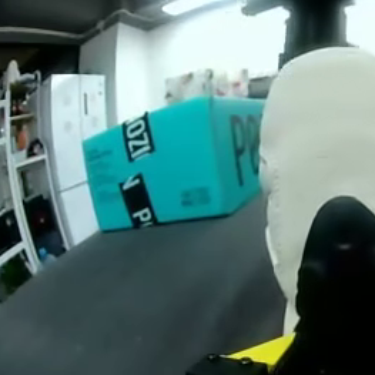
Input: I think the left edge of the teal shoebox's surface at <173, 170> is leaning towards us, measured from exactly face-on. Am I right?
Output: No.
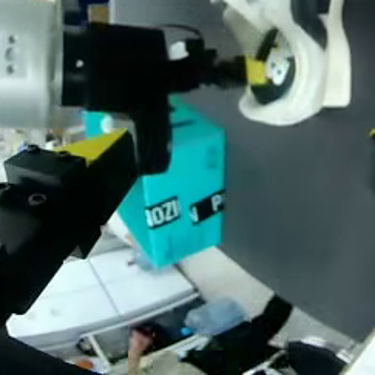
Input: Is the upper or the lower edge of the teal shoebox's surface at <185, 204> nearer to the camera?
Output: Upper.
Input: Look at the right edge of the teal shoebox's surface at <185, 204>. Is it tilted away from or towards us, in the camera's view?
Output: Away.
